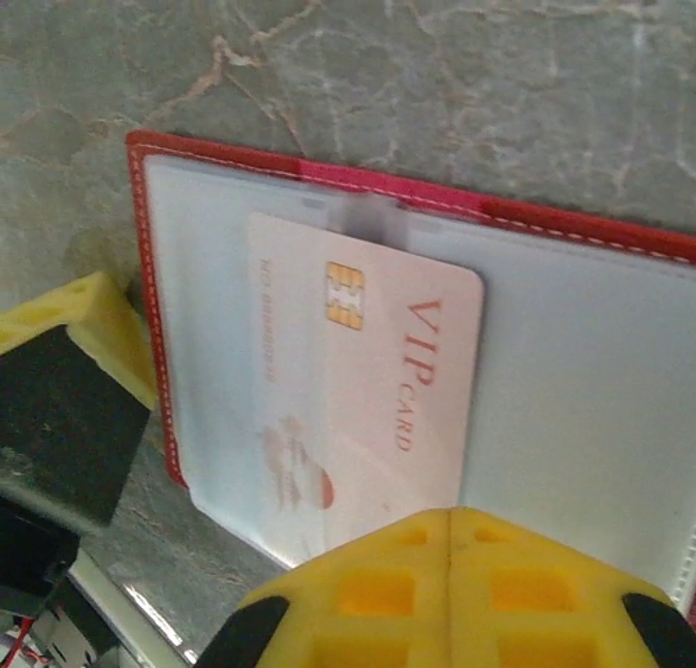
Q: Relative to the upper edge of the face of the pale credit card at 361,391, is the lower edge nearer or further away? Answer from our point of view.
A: further away
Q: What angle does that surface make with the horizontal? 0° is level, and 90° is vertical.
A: 2 degrees
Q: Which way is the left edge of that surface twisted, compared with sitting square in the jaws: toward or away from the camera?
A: away from the camera
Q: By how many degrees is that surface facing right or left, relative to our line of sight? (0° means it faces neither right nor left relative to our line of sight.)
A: 45 degrees left
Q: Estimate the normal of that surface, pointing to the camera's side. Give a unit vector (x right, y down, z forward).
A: [-0.68, 0.27, -0.68]
